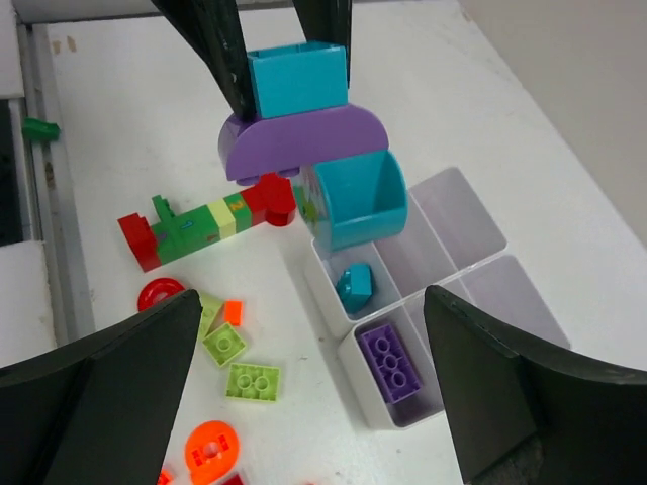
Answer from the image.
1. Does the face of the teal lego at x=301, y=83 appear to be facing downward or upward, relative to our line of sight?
down
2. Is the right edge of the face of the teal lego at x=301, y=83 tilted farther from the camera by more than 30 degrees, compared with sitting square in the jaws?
no
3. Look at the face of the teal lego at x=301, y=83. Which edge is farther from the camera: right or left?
right
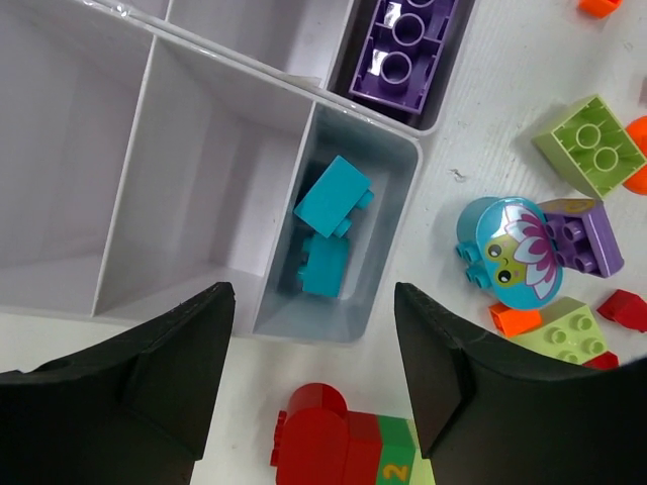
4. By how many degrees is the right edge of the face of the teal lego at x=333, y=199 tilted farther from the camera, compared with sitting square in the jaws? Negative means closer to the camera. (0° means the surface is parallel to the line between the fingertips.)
0
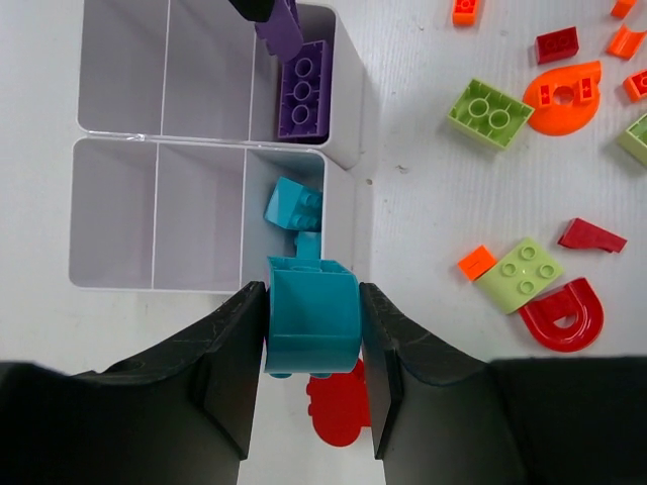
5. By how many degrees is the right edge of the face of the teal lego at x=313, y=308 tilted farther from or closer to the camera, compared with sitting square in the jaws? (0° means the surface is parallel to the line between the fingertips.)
12 degrees farther
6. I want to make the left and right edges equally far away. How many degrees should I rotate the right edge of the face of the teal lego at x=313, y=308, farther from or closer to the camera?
turn it 11 degrees closer to the camera
